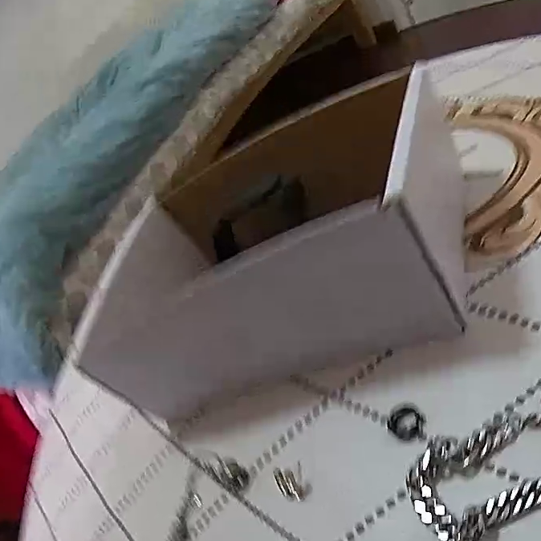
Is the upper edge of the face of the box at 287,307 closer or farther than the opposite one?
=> closer
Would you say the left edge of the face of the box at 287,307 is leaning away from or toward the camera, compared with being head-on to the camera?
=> away
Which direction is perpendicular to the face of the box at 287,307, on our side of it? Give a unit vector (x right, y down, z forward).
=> (-0.17, 0.71, -0.68)
